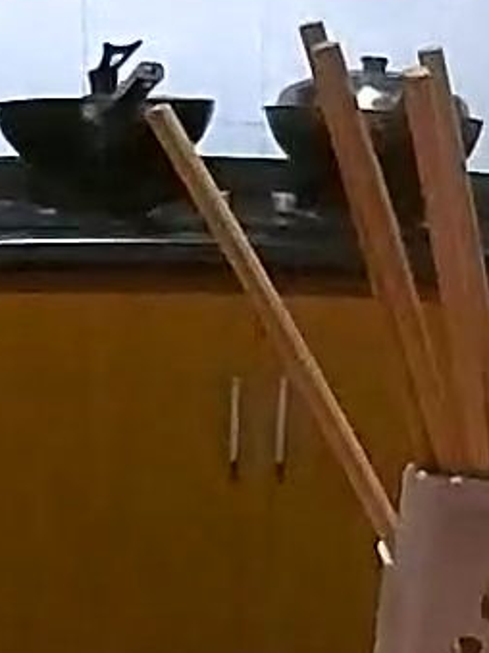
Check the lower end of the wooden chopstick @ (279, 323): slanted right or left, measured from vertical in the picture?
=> right
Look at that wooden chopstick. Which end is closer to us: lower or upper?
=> upper
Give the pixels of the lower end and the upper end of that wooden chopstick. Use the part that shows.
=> (398, 548) and (151, 104)
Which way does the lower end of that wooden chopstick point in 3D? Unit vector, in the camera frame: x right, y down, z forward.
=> x=0.48, y=0.87, z=0.13
